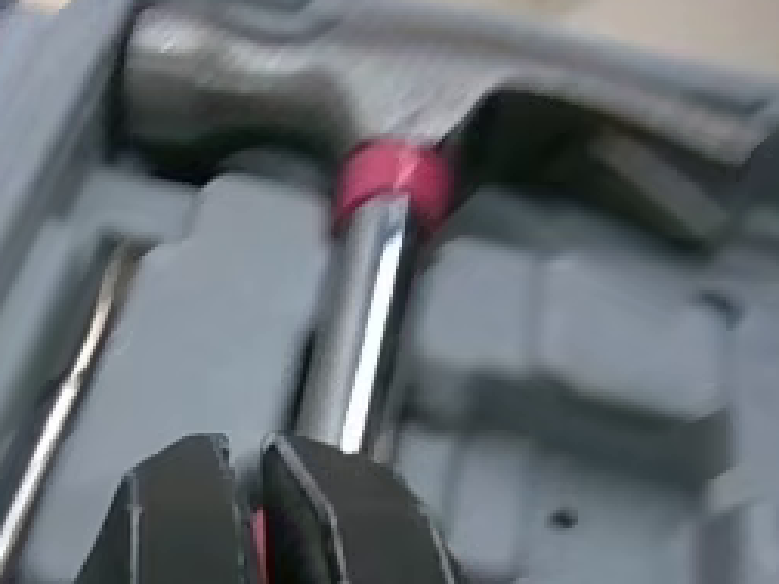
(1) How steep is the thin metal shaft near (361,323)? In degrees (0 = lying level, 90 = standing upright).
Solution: 4°
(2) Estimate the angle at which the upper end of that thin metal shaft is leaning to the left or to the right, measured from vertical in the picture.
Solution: 11° to the right
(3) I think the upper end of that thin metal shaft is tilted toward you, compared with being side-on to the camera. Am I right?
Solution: no
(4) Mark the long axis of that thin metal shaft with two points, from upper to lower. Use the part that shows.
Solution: (387,192) and (336,449)
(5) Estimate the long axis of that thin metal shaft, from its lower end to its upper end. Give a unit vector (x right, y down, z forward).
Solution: x=0.12, y=-0.73, z=0.68
